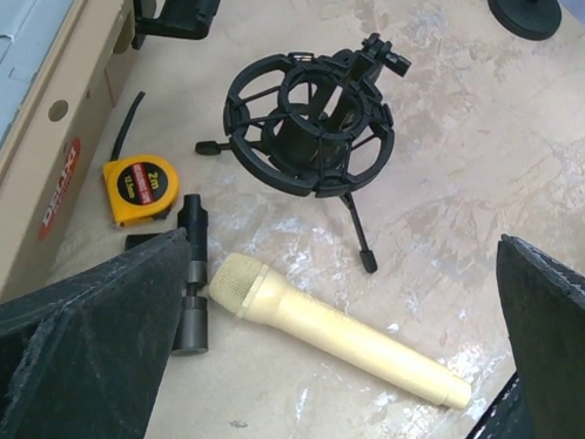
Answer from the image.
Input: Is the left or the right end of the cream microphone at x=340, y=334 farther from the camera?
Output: Right.
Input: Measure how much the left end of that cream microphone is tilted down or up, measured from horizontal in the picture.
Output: 28° up.
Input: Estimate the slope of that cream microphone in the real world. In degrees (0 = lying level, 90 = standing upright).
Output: 7°.
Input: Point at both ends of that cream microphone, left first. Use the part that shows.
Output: x=217, y=270 and x=468, y=401
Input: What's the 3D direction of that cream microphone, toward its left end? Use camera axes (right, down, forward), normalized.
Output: x=-0.86, y=-0.49, z=-0.10
